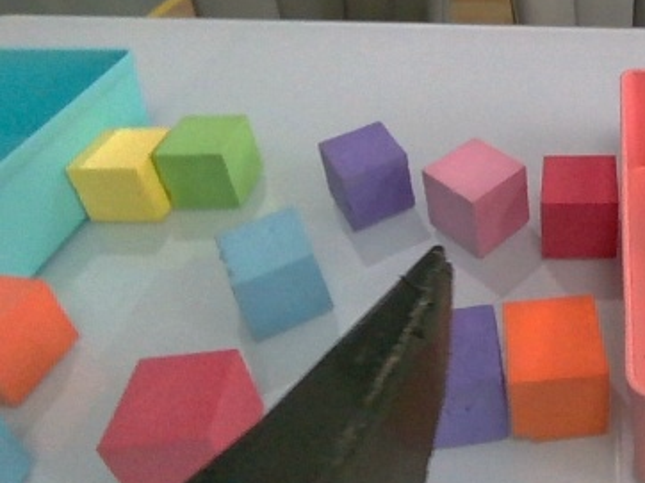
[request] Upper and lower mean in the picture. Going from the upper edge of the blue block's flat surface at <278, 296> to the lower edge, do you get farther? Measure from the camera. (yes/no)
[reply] yes
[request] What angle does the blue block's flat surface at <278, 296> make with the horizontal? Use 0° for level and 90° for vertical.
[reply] 88 deg
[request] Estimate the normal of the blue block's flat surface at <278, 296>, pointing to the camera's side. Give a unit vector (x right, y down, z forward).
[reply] x=0.31, y=0.59, z=-0.75
